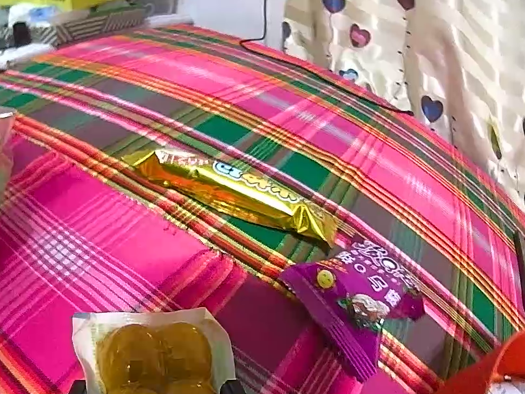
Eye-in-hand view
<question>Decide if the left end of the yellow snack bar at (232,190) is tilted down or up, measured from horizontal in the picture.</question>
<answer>Up.</answer>
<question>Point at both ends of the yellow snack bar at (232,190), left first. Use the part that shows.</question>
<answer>(124,154) and (337,235)</answer>
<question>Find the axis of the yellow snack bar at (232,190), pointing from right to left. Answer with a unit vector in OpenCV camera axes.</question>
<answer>[-0.93, -0.36, 0.03]</answer>
